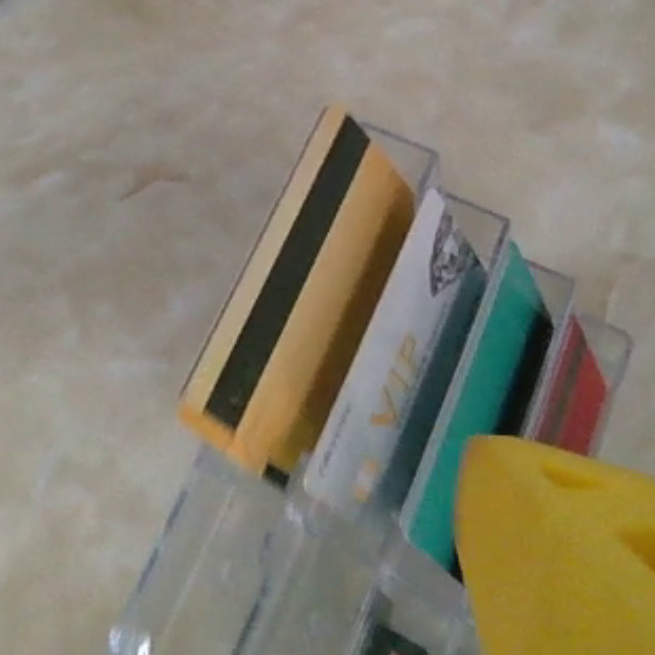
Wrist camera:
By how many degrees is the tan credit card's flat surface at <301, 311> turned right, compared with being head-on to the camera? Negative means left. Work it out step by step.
Normal (right, down, forward): x=0.75, y=0.14, z=-0.64
Result: 48
